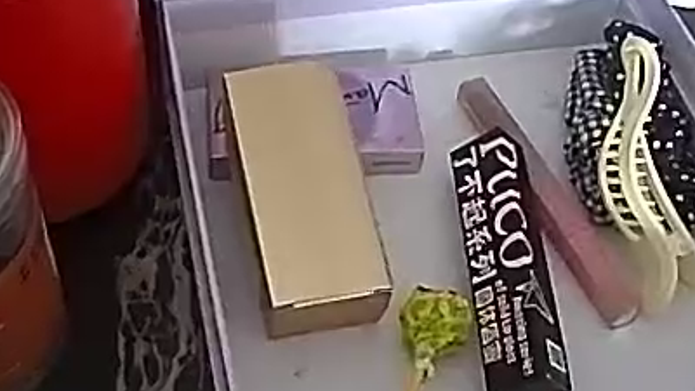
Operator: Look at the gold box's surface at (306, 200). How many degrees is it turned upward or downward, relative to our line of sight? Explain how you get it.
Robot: Normal (right, down, forward): [0.13, -0.44, -0.89]
Result: 26° upward.
